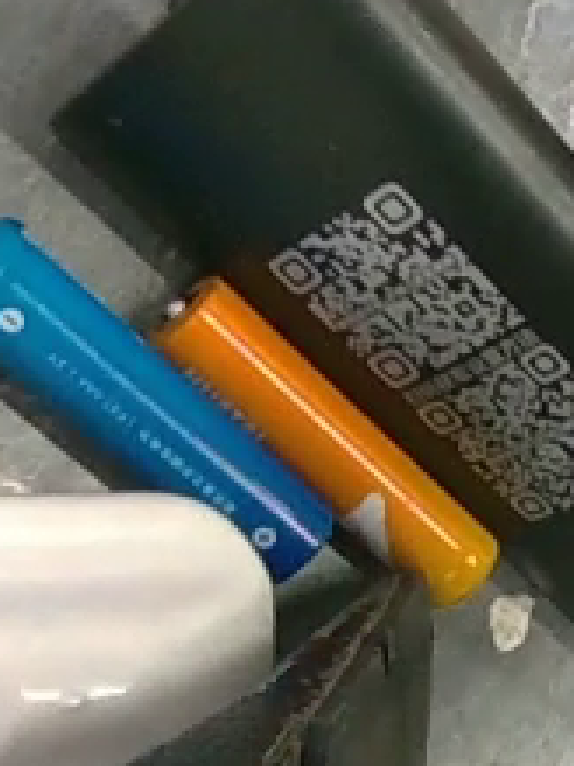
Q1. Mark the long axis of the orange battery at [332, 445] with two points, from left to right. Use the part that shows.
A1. [184, 298] and [476, 587]

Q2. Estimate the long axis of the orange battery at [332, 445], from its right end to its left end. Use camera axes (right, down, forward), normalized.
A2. x=-0.68, y=-0.69, z=-0.24

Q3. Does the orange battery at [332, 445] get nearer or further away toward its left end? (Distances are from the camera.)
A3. nearer

